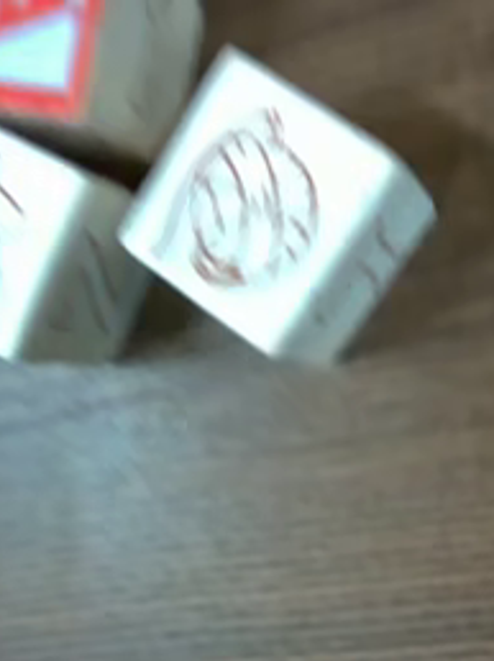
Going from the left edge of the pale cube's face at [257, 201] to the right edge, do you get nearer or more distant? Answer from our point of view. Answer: nearer
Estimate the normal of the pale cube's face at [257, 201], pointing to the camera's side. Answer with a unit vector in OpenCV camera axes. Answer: x=-0.36, y=-0.06, z=-0.93
